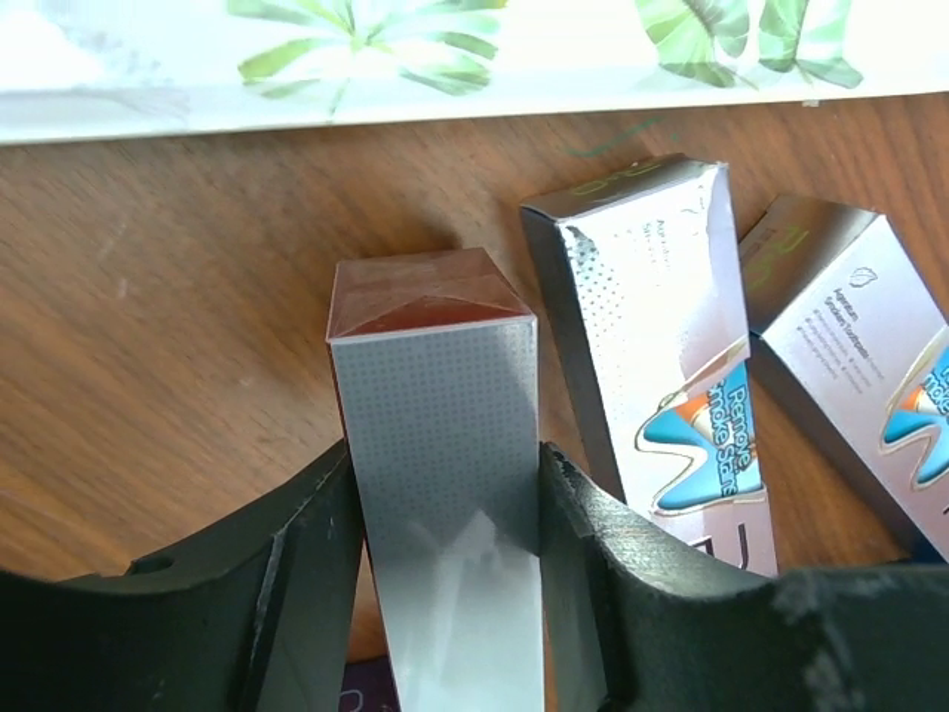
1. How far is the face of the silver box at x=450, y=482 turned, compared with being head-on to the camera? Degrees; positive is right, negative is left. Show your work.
Normal (right, down, forward): [0.12, 0.42, -0.90]
Result: 6
